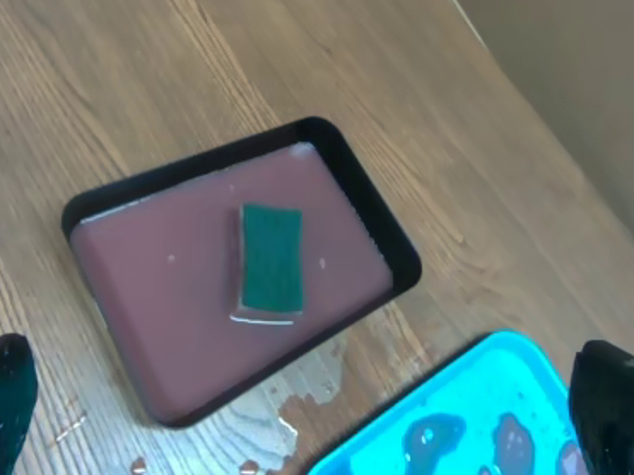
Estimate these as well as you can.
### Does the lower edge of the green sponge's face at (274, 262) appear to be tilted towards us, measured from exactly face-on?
Yes

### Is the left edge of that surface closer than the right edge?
Yes

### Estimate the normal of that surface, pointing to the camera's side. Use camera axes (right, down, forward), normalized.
x=0.33, y=-0.35, z=-0.88

